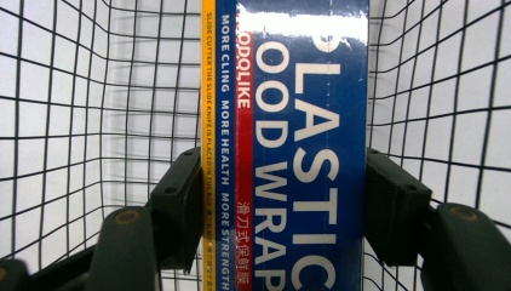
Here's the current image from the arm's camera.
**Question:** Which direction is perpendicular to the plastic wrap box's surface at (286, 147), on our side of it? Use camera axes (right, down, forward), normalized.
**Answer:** (0.01, 0.05, -1.00)

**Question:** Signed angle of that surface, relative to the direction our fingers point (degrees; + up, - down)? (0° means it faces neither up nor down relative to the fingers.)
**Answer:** 15

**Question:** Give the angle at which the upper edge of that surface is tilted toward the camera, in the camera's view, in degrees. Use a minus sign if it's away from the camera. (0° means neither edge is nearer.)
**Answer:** 4

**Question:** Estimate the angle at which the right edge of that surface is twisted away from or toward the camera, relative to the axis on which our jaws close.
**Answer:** 0°.

